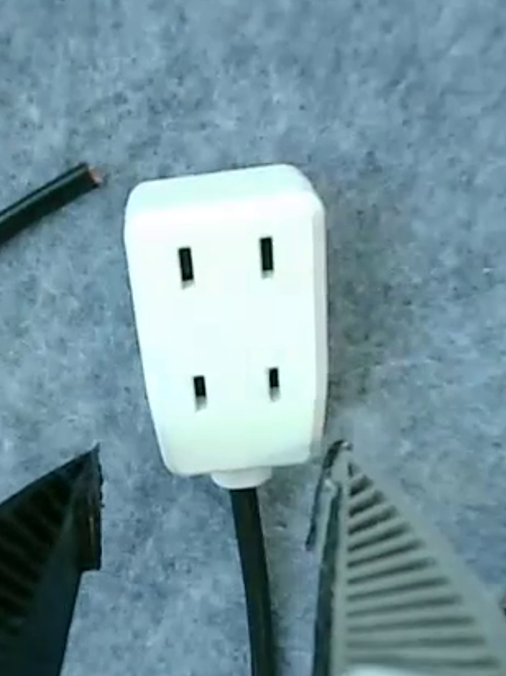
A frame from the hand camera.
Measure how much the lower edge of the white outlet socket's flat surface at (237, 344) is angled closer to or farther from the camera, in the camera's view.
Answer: 22° farther from the camera
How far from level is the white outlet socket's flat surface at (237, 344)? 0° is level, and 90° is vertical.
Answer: 1°
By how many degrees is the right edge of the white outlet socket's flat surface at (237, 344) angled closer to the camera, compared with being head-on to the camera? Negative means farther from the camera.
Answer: -3
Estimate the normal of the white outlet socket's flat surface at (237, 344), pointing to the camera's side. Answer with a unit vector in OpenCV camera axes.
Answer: x=0.06, y=0.37, z=-0.93
